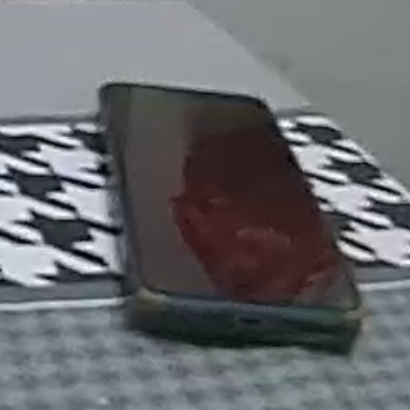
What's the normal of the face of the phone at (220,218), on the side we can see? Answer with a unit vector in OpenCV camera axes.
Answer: x=0.17, y=-0.87, z=-0.46
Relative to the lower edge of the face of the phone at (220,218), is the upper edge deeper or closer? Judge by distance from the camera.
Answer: Deeper
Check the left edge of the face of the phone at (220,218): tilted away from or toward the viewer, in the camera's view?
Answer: Toward
